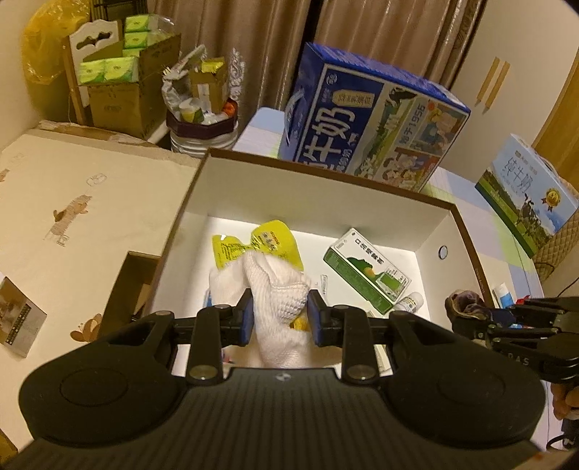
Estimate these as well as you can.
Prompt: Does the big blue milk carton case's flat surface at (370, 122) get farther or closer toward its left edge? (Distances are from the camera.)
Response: Closer.

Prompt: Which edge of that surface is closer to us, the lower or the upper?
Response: Upper.

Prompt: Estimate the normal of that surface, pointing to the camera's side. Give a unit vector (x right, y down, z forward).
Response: (0.14, 0.80, -0.58)

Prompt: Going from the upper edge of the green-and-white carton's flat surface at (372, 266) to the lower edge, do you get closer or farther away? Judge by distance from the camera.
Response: Closer.

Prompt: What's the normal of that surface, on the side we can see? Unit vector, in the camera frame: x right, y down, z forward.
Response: (0.21, -0.59, -0.78)

